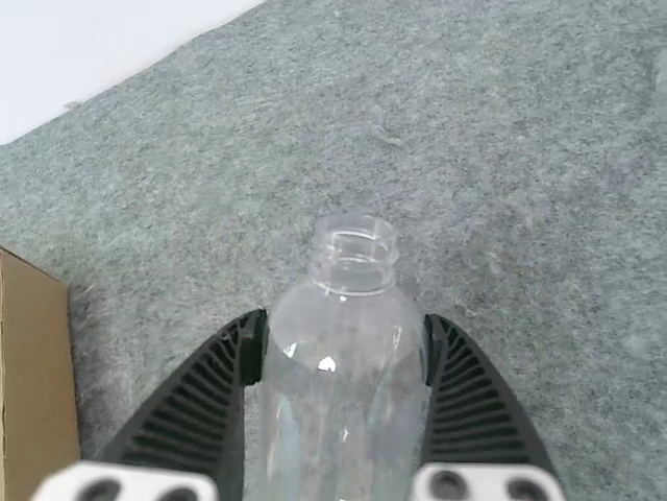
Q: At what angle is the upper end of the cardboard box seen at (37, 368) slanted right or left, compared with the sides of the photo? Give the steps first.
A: Ends: upper (34, 247); lower (43, 496)
Result: 2 degrees left
